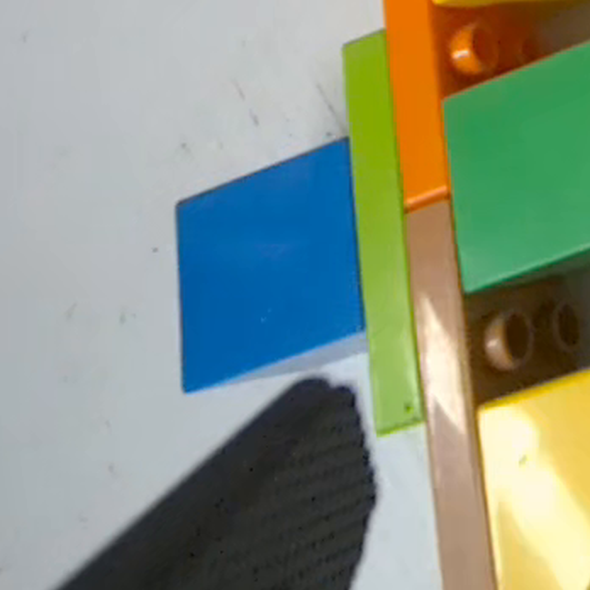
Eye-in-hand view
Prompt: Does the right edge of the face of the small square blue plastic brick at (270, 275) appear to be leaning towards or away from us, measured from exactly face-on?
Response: Towards us.

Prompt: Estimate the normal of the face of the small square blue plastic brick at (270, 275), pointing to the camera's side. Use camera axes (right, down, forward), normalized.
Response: x=-0.69, y=0.03, z=-0.73

